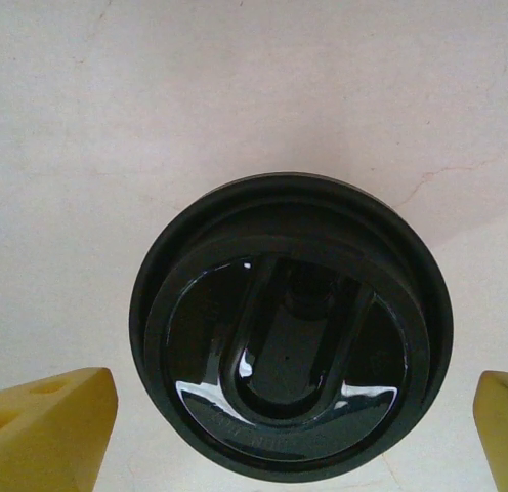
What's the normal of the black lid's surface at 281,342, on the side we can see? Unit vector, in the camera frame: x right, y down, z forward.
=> x=-0.19, y=0.27, z=-0.94
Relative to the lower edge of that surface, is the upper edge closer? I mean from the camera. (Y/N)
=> Y
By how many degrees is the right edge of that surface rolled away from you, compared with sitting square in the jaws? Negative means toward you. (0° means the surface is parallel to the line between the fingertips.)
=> -6
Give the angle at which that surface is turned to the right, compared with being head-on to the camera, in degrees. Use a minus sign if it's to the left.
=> -9
